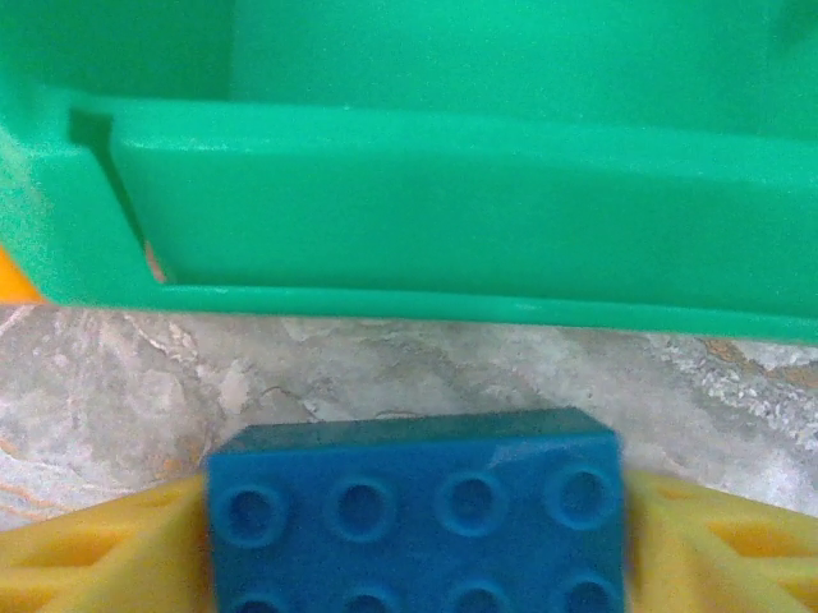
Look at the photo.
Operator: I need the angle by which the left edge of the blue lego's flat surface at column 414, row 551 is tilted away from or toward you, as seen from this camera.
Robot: Toward me by 1 deg
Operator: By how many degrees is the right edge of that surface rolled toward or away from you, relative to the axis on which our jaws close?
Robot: Away from me by 1 deg
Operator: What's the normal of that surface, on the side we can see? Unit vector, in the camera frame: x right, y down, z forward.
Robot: (0.01, 0.01, -1.00)
